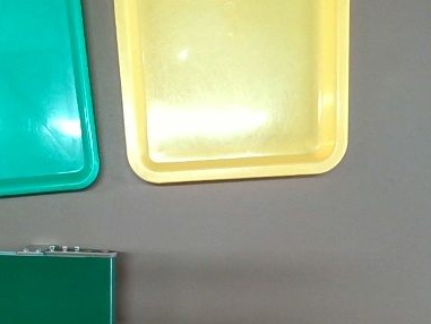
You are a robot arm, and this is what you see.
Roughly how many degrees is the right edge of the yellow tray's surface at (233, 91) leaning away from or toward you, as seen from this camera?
Away from me by 7 degrees
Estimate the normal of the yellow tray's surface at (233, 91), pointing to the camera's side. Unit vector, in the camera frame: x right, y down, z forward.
x=0.08, y=-0.04, z=-1.00
